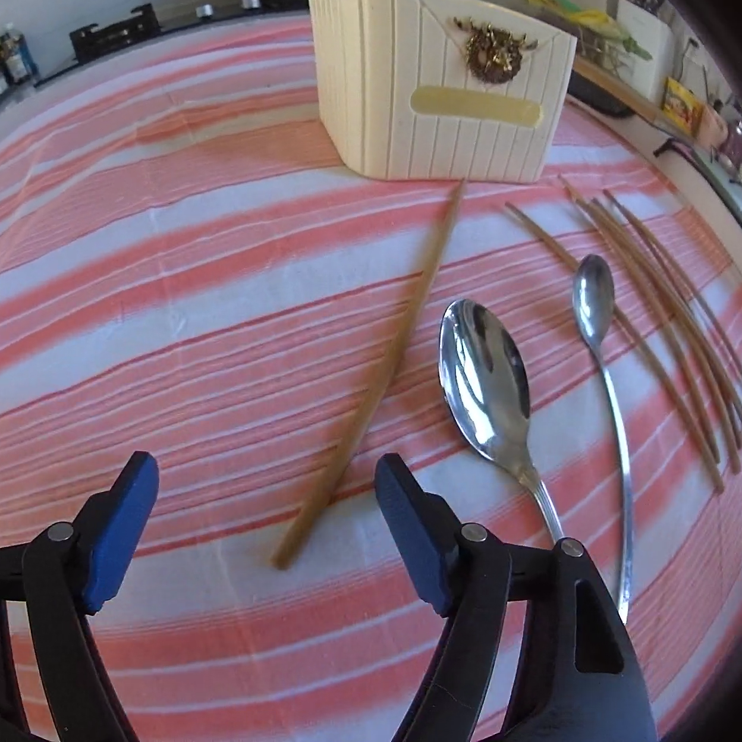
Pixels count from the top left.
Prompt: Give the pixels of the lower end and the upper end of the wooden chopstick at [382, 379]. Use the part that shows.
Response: [275, 567] and [463, 180]

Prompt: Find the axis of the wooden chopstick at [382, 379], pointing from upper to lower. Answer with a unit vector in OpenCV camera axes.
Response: [-0.40, 0.79, -0.47]

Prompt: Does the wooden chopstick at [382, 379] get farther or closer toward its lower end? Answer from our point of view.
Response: Closer

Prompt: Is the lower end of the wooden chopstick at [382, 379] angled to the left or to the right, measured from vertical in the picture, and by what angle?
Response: Left by 26°

